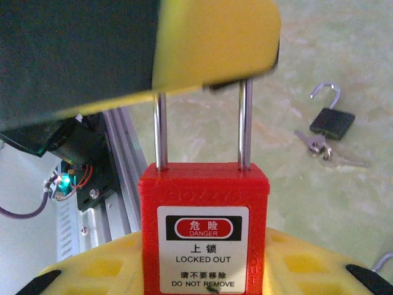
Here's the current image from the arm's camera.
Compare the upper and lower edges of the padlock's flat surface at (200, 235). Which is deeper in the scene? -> Lower
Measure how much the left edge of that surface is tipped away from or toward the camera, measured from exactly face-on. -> 1 degree away
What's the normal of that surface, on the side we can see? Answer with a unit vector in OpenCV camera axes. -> [-0.03, 0.16, -0.99]
